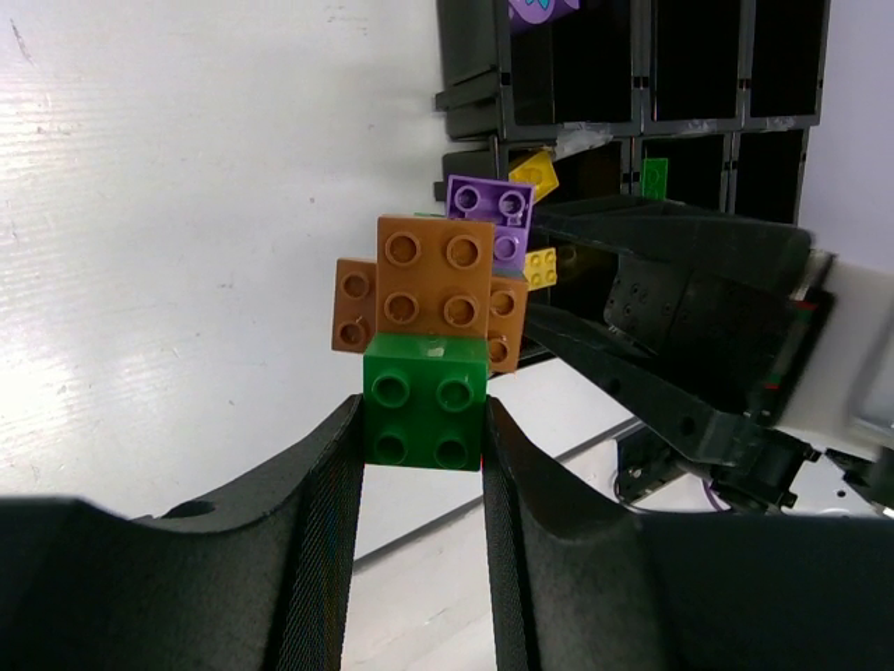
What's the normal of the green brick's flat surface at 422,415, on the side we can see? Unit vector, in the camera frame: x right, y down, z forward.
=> (-0.07, 0.22, -0.97)
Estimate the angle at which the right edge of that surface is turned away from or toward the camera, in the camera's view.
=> 7° toward the camera.
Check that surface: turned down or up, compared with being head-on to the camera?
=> Down.
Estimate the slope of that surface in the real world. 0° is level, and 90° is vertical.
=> 35°.
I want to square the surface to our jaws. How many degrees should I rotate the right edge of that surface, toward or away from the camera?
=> Turn it 3° away from the camera.
